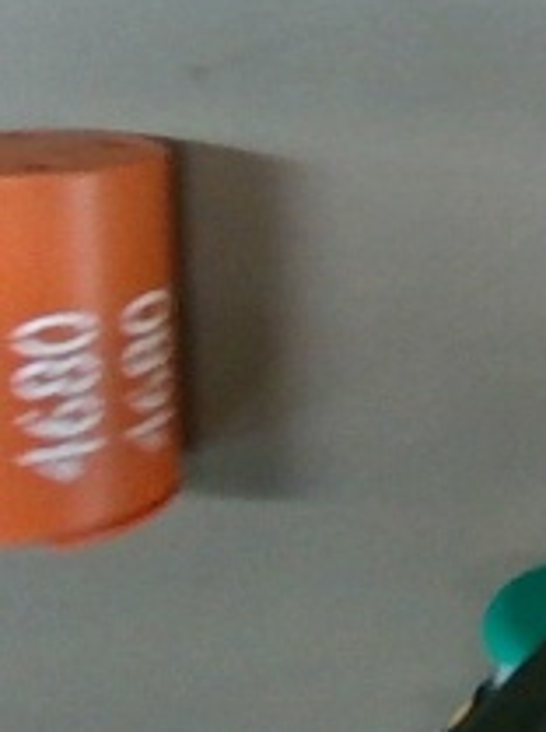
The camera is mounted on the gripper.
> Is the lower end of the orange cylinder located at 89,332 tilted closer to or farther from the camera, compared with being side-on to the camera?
farther from the camera
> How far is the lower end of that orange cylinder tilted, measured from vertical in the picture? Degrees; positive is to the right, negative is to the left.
1
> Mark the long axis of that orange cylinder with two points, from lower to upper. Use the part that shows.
91,539 and 87,131
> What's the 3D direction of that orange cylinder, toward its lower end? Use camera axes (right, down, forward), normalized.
[0.04, 0.95, 0.30]
